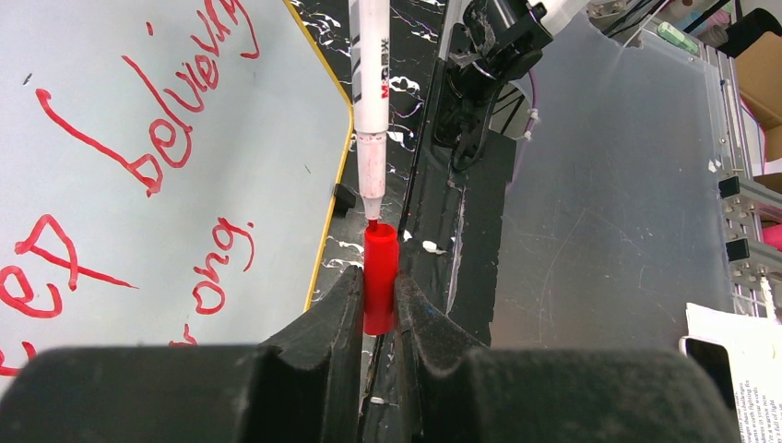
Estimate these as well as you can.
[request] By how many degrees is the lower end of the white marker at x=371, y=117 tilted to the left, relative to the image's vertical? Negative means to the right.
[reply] -1
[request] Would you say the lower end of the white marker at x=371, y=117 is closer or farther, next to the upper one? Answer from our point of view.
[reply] Farther
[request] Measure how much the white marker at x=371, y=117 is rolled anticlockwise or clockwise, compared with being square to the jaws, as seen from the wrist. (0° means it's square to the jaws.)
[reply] 0°
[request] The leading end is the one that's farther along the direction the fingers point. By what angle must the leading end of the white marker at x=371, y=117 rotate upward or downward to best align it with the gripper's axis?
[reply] Turn it 70° downward
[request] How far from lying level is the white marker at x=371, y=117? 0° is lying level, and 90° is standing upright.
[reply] 46°
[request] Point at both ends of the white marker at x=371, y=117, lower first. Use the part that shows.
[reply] x=373, y=220 and x=369, y=0
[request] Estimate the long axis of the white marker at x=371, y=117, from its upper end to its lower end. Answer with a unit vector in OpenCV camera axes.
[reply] x=-0.01, y=0.87, z=0.50
